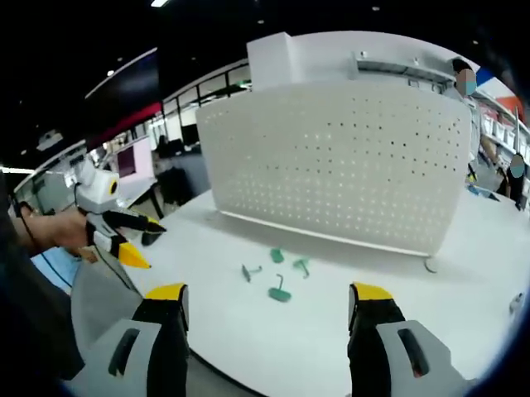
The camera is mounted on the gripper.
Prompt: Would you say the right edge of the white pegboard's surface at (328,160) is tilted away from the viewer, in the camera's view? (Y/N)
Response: N

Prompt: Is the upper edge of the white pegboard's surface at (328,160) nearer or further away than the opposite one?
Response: Nearer

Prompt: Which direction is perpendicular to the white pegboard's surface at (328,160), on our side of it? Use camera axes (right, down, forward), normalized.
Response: x=-0.51, y=0.44, z=-0.74

